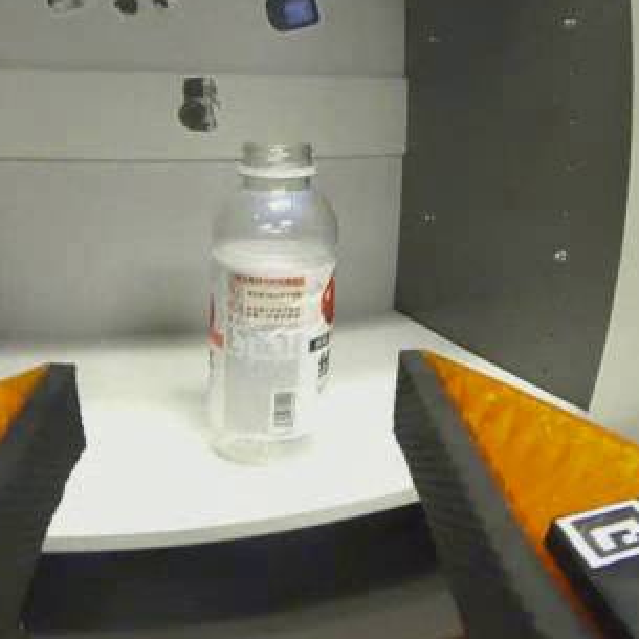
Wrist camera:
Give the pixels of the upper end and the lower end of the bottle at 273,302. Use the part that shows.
285,142 and 258,461
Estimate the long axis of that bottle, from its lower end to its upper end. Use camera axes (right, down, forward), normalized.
x=0.07, y=-0.95, z=-0.31
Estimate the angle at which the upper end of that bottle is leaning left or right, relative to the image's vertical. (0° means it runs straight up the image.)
Right by 5°
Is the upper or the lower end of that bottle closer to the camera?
Upper
